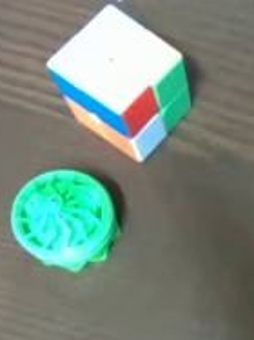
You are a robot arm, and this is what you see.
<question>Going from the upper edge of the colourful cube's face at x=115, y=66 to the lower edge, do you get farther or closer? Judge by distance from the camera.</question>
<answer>closer</answer>
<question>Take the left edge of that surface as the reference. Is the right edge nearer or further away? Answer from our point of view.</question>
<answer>nearer</answer>
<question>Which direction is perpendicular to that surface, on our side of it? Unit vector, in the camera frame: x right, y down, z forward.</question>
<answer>[-0.19, -0.47, -0.86]</answer>
